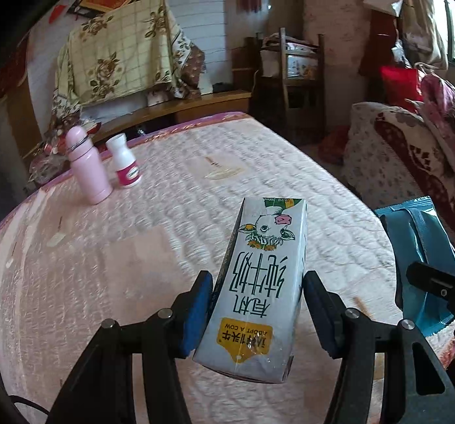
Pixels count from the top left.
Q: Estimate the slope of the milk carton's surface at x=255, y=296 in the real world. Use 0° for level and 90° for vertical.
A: 5 degrees.
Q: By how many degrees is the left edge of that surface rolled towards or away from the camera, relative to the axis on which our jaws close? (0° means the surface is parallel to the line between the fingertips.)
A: 8 degrees away.
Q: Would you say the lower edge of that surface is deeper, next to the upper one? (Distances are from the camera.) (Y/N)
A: N
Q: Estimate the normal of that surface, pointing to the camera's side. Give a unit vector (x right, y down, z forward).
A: (-0.22, -0.71, -0.67)
